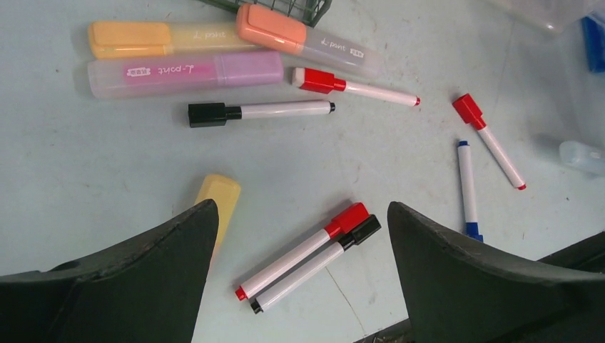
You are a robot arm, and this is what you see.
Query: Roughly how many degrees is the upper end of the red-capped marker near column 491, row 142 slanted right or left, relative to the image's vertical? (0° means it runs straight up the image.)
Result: 34° left.
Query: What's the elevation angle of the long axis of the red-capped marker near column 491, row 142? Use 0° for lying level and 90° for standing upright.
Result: 2°.
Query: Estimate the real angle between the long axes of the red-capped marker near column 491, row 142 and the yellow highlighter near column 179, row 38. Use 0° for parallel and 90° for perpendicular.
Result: 63°.
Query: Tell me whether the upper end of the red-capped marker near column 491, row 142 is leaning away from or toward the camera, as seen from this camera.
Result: Toward.
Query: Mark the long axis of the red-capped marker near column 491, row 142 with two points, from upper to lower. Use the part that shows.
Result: column 460, row 97 and column 523, row 189
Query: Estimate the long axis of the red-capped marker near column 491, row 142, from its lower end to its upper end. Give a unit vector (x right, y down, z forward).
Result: [-0.62, -0.77, -0.12]
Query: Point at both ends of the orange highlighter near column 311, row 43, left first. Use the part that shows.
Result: column 236, row 17 and column 382, row 69
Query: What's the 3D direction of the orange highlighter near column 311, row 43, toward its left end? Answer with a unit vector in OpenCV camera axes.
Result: [-0.86, -0.09, -0.50]
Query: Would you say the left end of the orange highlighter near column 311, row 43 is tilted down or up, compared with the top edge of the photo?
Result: Up.
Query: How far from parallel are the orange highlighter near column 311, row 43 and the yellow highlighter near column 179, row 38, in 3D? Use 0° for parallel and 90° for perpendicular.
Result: 18°.
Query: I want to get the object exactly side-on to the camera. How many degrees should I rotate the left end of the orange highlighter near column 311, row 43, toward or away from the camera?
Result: Turn it 29° away from the camera.
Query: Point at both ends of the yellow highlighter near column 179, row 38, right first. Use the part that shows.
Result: column 257, row 36 and column 88, row 41
